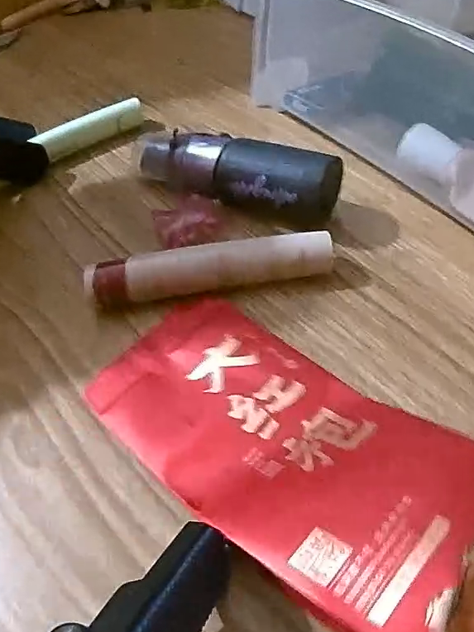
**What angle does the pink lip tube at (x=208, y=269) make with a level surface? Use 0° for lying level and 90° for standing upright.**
1 degree

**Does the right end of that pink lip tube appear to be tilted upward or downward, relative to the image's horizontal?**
upward

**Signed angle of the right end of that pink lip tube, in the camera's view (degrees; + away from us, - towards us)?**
1

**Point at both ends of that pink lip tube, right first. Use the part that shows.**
(x=334, y=253) and (x=84, y=291)

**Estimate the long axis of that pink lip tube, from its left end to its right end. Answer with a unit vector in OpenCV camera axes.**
[0.99, -0.14, 0.05]

